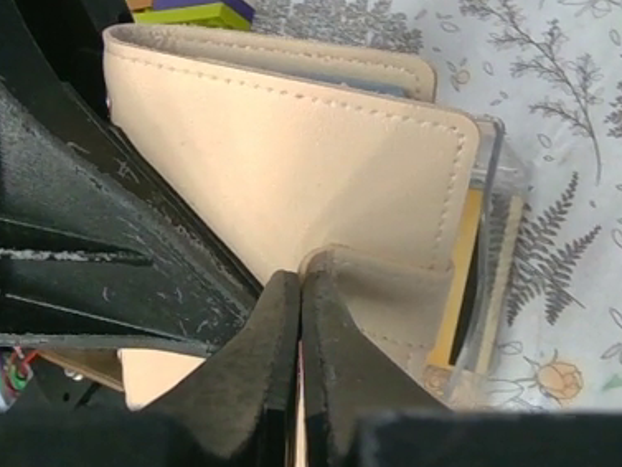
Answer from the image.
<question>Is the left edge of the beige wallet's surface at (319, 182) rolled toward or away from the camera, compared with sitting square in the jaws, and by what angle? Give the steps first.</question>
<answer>Normal (right, down, forward): [-0.32, 0.48, -0.82]
Line between the fingertips: [1.00, -0.01, 0.00]
Result: away by 19 deg</answer>
